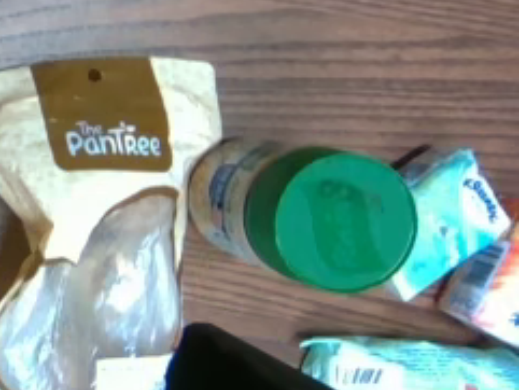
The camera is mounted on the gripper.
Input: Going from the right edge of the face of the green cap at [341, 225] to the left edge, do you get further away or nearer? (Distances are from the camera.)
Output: Nearer
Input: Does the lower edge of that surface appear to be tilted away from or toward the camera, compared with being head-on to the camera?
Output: Away
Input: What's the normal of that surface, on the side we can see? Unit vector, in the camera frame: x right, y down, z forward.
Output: (0.50, 0.14, -0.86)
